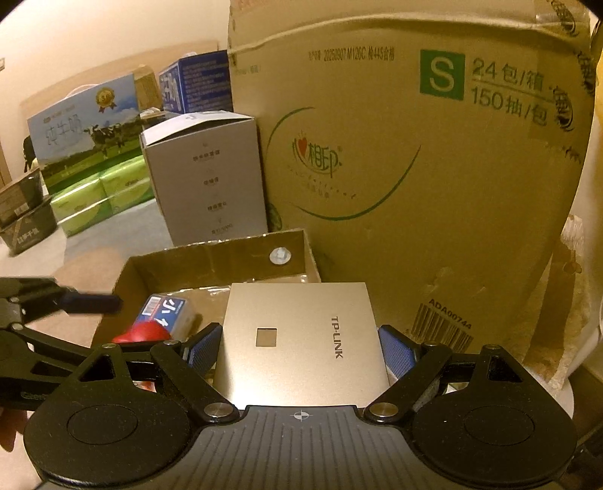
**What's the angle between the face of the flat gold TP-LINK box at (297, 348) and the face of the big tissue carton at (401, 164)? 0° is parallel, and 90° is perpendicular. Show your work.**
Normal (right, down, forward): x=0.01, y=-0.79, z=-0.62
Other normal: x=-0.80, y=0.38, z=-0.46
Result: 89 degrees

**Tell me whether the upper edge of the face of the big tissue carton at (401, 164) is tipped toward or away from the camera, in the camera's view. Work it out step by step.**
Normal (right, down, forward): x=-0.80, y=0.38, z=-0.46
Result: toward the camera

